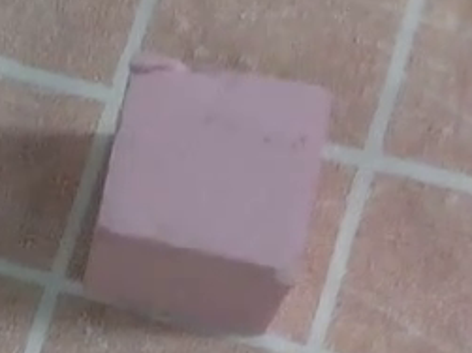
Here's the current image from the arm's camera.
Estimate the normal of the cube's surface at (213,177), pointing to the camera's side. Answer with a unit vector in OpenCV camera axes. (0.15, -0.39, -0.91)
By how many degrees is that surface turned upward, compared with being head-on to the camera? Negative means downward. 23
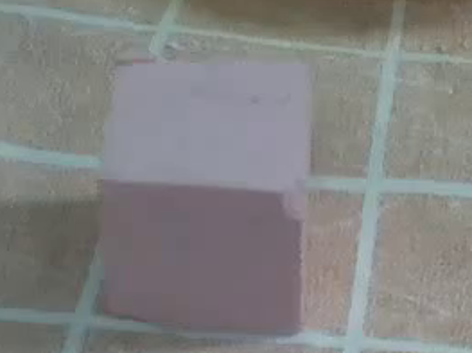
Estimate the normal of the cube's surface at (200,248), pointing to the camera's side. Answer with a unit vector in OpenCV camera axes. (-0.13, 0.66, -0.74)
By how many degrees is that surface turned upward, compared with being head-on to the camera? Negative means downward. -45
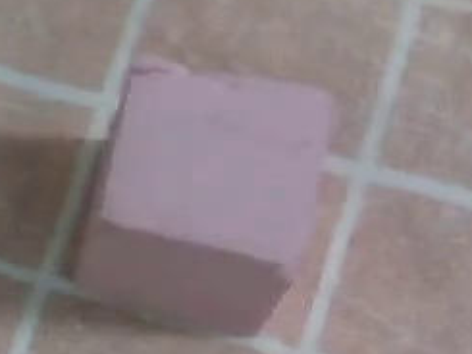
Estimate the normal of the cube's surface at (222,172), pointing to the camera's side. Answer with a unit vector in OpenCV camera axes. (0.20, -0.42, -0.89)
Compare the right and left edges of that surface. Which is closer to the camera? Left
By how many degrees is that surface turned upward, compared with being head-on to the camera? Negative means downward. 25
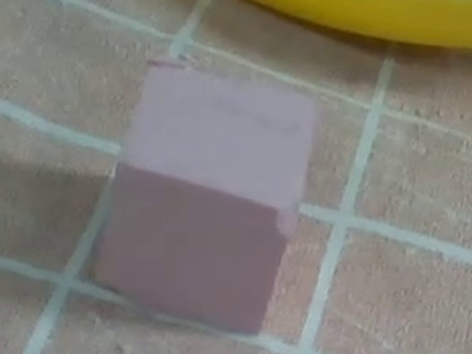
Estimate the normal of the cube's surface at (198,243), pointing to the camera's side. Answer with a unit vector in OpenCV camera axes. (-0.21, 0.61, -0.76)
